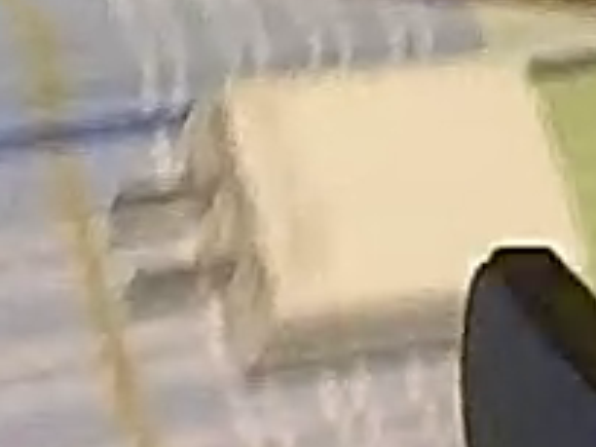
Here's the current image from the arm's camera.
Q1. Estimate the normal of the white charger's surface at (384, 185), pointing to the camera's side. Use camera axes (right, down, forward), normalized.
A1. (0.28, -0.42, -0.86)

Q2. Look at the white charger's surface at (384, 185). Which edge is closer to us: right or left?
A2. Left.

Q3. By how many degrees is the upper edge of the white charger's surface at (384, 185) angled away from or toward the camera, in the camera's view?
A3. Away by 27 degrees.

